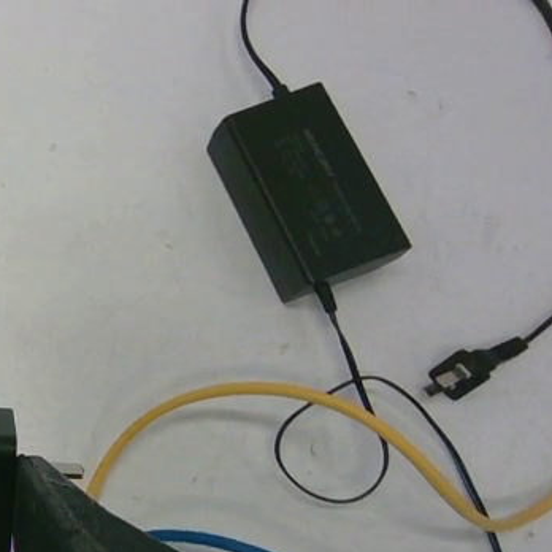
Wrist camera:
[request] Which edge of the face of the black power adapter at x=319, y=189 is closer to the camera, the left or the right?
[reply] The left edge
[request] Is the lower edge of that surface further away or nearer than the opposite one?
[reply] Nearer
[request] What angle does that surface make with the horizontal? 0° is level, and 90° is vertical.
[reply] 1°
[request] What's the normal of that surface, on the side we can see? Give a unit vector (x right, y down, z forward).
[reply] x=0.35, y=-0.31, z=-0.89
